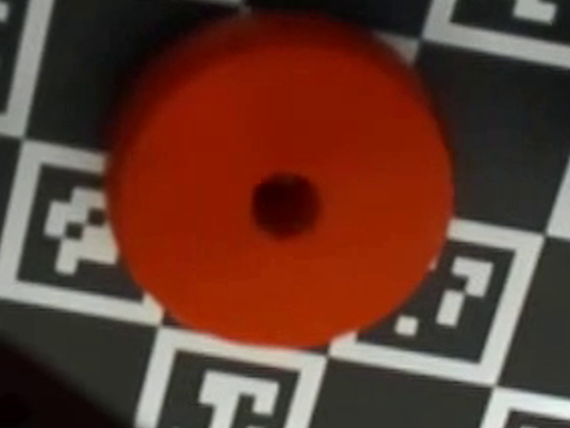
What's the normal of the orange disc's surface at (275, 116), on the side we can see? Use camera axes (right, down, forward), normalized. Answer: [0.12, 0.45, -0.88]
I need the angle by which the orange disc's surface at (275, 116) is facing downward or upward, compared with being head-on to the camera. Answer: downward by 24°
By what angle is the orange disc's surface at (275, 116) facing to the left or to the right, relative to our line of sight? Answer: to the right by 8°
